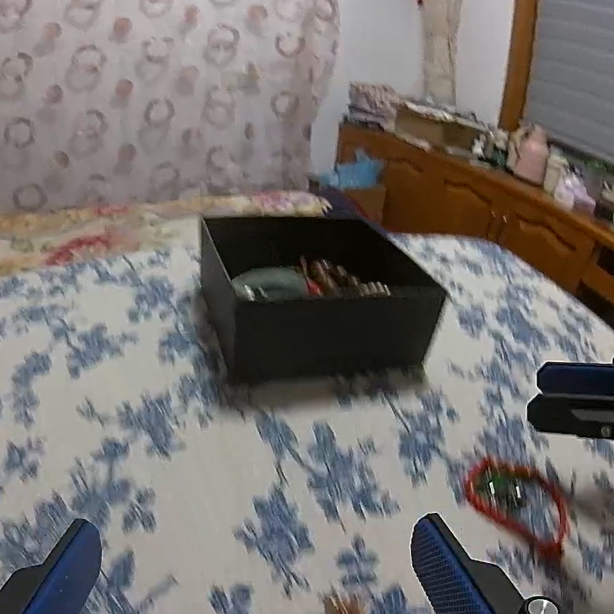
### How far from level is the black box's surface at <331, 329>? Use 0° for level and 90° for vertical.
89 degrees

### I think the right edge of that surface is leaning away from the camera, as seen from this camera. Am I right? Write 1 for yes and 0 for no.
1

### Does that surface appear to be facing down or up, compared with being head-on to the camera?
Down

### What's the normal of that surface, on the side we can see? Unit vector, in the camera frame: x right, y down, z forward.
(0.33, 0.52, -0.79)

